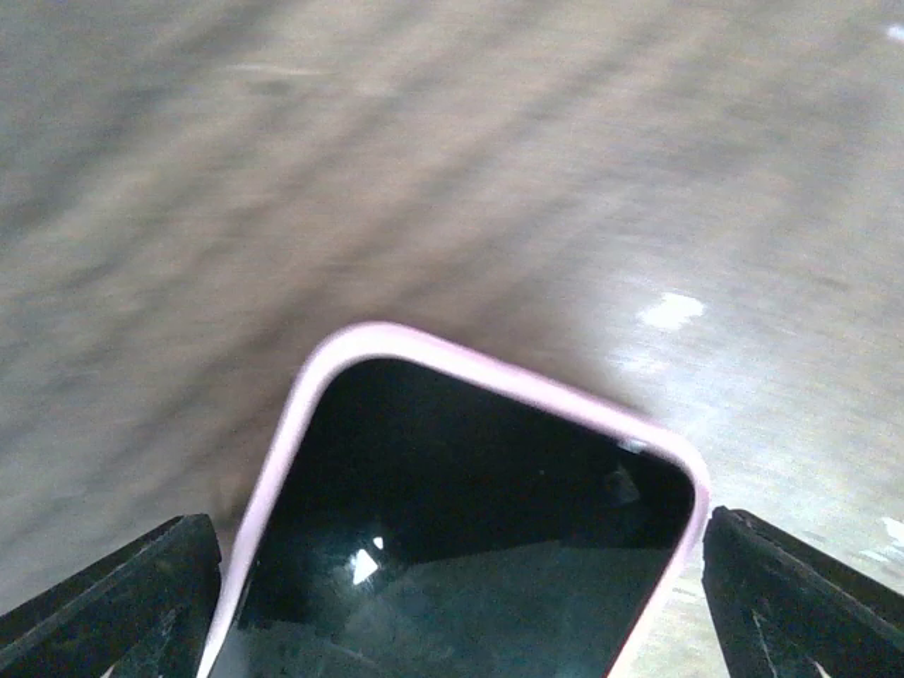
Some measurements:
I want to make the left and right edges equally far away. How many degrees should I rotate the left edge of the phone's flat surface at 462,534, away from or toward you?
turn it away from me by 6 degrees
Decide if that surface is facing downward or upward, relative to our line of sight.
down
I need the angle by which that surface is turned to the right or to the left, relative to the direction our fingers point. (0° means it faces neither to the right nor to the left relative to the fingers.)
right by 5 degrees
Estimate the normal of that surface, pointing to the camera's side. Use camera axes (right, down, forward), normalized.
[0.08, 0.23, -0.97]
